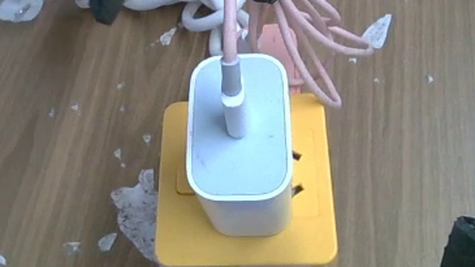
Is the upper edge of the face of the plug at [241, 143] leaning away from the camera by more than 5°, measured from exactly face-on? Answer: Yes.
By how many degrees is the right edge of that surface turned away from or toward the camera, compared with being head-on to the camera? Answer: 6° toward the camera.
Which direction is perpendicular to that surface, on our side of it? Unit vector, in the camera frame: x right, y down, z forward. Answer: [-0.10, -0.40, -0.91]
